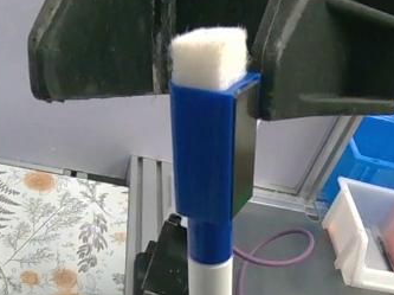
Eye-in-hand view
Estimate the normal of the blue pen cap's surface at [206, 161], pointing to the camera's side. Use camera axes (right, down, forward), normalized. [-0.23, 0.42, -0.88]
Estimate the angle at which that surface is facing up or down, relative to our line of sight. 27 degrees down.
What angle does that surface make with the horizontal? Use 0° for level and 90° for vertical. 86 degrees.
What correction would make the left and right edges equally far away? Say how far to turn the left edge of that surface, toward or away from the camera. Turn it 14 degrees toward the camera.
